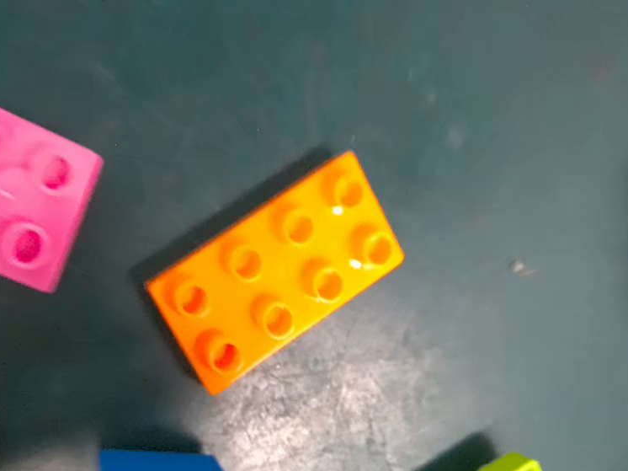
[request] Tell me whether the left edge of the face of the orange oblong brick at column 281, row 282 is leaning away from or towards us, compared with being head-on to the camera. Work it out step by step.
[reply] Normal (right, down, forward): (0.38, -0.05, -0.92)
Result: towards
